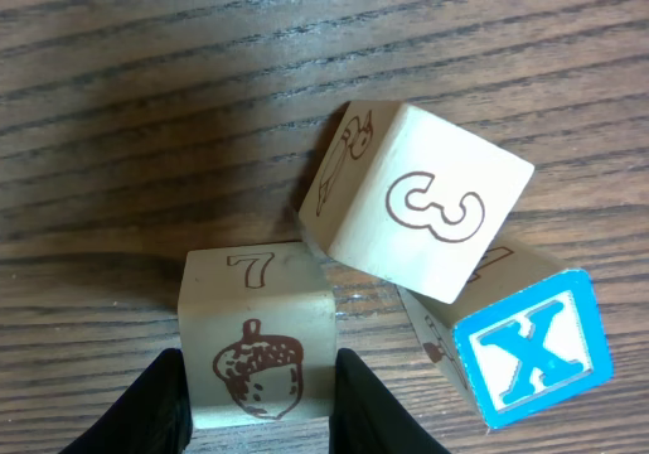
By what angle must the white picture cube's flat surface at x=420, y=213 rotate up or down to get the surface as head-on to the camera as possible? turn it 18 degrees up
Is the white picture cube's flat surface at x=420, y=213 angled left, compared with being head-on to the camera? nope
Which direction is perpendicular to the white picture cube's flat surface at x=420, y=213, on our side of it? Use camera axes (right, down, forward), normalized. x=0.25, y=0.30, z=-0.92
